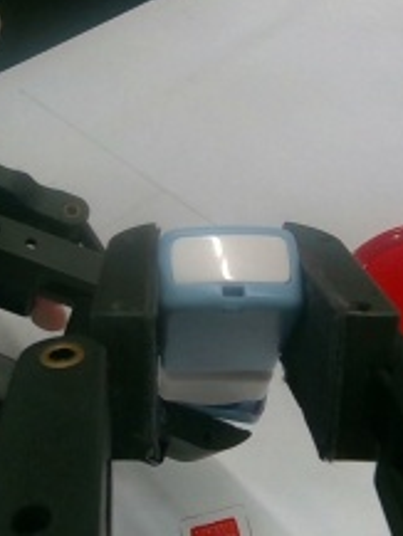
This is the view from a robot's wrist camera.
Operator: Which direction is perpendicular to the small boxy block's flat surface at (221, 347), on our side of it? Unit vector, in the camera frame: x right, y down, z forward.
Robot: (0.05, 0.74, -0.67)
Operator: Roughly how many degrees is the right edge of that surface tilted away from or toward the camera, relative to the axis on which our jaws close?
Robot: away by 1°
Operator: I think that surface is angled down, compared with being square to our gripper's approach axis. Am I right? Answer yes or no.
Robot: yes
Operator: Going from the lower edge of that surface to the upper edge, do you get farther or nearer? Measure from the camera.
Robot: nearer
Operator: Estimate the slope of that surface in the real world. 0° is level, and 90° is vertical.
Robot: 89°
